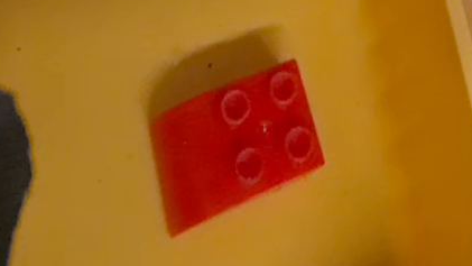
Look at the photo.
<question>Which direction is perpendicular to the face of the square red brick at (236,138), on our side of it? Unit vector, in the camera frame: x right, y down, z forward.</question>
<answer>x=0.01, y=-0.03, z=-1.00</answer>
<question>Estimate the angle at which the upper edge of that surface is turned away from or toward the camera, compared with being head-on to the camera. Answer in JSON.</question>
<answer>{"direction": "away", "degrees": 1}</answer>
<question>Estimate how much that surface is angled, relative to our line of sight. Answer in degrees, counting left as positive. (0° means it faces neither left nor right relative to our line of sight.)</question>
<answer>-1</answer>
